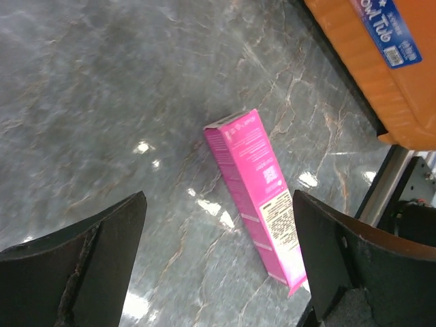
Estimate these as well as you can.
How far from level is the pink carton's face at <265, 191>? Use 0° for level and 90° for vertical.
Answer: 1 degree
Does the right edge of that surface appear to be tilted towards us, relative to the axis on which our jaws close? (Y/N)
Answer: N
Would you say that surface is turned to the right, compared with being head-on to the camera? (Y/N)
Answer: Y
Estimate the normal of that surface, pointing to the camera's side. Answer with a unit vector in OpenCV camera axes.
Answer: [0.43, 0.03, -0.90]
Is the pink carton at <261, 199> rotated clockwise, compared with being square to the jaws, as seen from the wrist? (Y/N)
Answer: N
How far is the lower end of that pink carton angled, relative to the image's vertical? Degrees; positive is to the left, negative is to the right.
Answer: -20
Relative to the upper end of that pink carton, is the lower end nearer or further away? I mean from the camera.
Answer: further away
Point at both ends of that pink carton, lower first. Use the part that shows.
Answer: <294, 292> and <230, 115>
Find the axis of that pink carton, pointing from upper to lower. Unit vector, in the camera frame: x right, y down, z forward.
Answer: [0.36, 0.91, 0.21]
